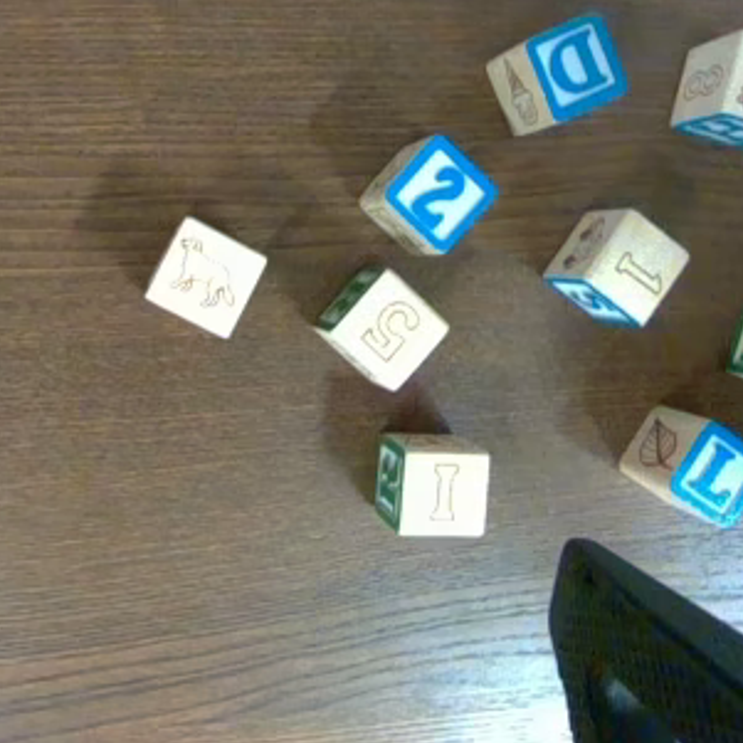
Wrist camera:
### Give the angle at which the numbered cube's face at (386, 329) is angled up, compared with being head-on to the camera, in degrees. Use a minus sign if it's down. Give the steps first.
Normal (right, down, forward): x=0.26, y=0.13, z=-0.96
Result: -4

